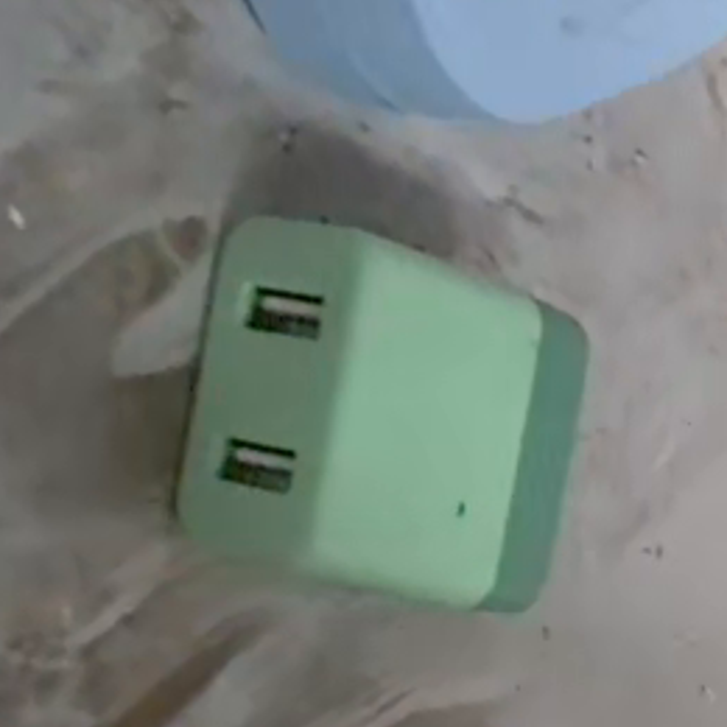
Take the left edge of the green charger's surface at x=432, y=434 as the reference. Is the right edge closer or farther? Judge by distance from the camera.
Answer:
Farther
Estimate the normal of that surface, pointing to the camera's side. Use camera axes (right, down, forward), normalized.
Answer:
(0.67, 0.11, -0.74)
